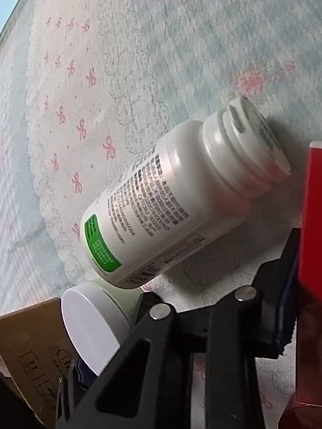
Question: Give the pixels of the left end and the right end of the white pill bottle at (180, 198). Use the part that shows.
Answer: (96, 271) and (272, 129)

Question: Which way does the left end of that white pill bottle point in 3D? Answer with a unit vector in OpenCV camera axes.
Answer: [-0.68, 0.53, 0.50]

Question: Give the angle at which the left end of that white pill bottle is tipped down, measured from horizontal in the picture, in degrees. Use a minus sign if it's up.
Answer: 39

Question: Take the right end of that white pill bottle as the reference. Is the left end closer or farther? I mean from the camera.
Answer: Farther

